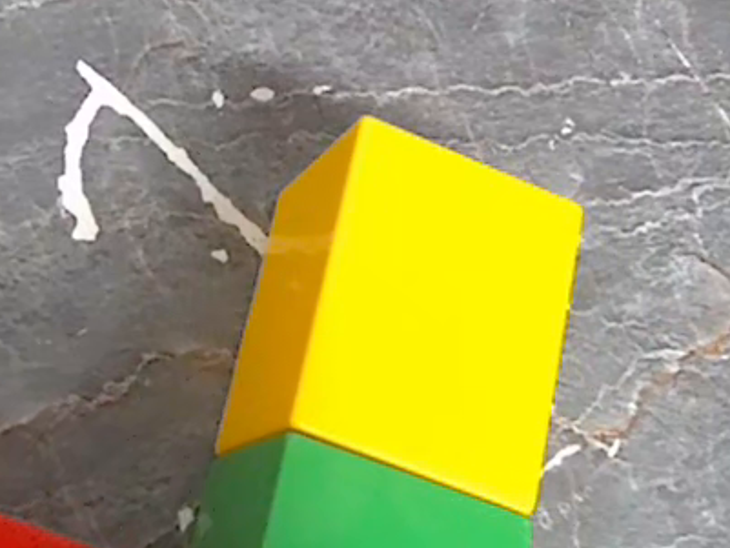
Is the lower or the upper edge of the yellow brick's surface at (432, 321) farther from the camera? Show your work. Normal (right, down, forward): x=0.38, y=-0.22, z=-0.90
Result: Upper
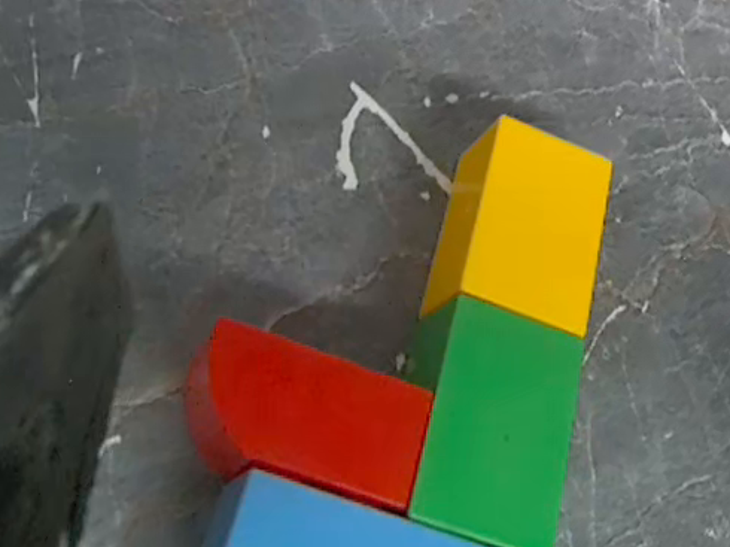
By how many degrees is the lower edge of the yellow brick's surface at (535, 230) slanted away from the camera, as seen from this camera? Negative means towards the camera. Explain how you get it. Normal (right, down, forward): x=0.22, y=-0.18, z=-0.96
Result: -13
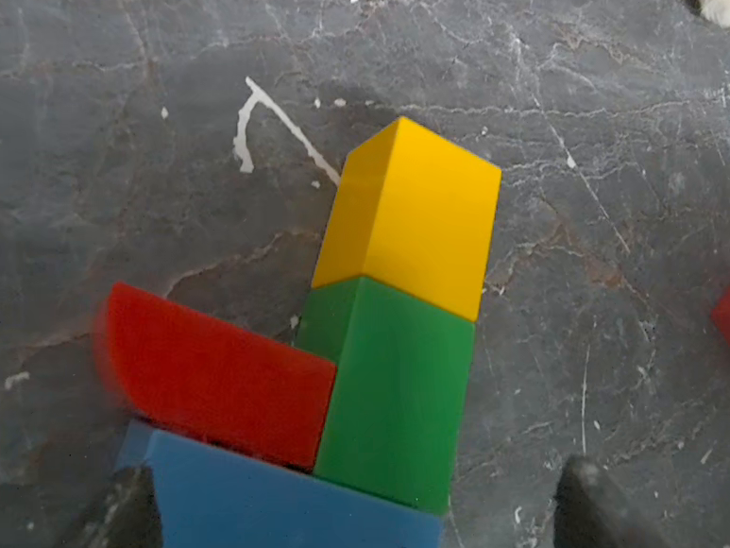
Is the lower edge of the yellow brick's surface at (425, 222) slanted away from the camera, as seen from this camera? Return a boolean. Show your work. Normal (right, down, forward): x=0.44, y=-0.11, z=-0.89
Result: False
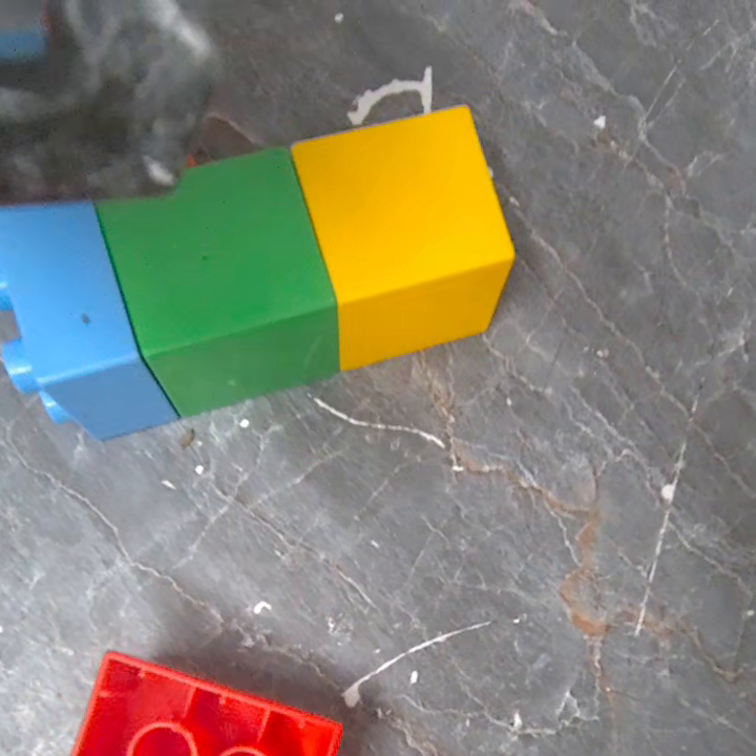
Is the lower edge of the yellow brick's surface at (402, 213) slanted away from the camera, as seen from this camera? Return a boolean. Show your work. Normal (right, down, forward): x=0.02, y=-0.35, z=-0.93
Result: False
